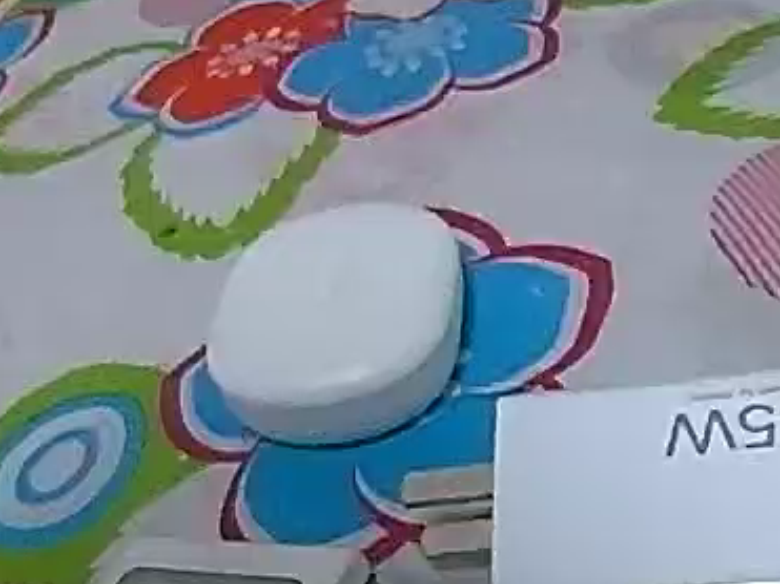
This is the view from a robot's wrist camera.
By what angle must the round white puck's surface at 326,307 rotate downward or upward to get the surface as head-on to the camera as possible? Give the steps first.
Normal (right, down, forward): (-0.23, -0.71, -0.66)
Result: Turn it down by 47°

